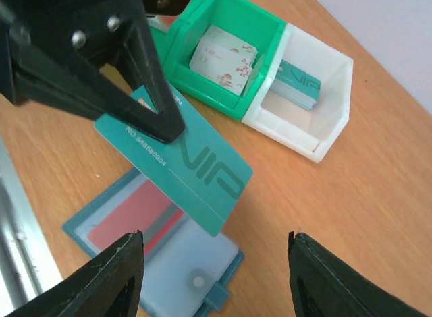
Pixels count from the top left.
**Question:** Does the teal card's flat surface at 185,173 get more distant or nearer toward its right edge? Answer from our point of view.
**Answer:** more distant

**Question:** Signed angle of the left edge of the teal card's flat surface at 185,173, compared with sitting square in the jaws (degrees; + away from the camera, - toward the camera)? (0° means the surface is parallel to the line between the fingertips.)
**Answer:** -32

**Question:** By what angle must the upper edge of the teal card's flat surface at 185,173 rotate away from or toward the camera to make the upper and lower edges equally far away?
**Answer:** turn it 13° toward the camera

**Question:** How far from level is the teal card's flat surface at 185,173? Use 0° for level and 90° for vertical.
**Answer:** 17°

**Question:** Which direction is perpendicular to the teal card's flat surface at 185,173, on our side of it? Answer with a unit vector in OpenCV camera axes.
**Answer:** x=0.53, y=-0.26, z=-0.81

